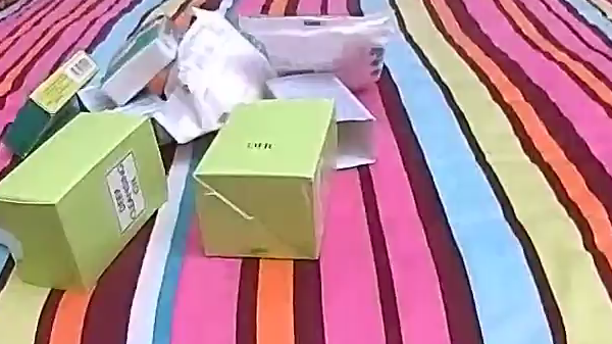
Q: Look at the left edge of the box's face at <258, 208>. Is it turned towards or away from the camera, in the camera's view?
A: Away.
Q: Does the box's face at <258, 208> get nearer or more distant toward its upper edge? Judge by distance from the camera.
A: Nearer.
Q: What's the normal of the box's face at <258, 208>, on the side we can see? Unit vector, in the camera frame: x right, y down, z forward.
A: x=-0.17, y=0.45, z=-0.88
